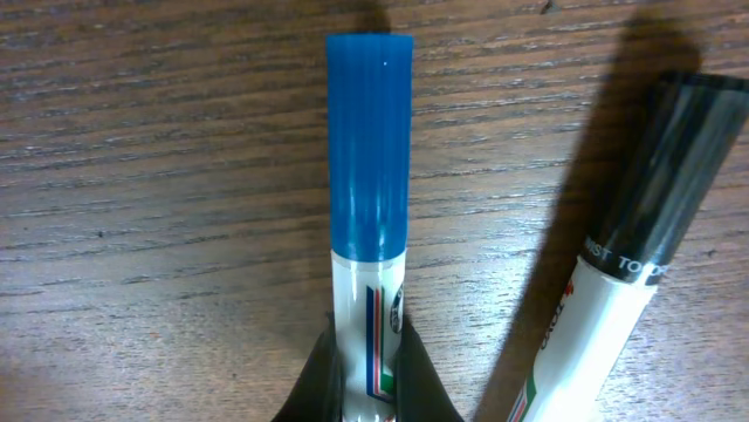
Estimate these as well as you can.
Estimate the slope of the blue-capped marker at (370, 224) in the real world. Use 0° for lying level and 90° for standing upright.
5°.
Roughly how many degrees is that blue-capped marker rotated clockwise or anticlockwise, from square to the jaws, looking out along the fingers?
Clockwise by 1°.
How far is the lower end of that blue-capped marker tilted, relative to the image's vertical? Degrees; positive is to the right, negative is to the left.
-1
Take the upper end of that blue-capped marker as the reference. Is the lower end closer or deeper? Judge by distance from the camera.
Deeper.
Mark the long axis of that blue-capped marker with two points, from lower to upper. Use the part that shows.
(367, 421) and (373, 34)
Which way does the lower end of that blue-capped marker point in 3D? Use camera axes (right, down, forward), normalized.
x=-0.02, y=0.95, z=0.33
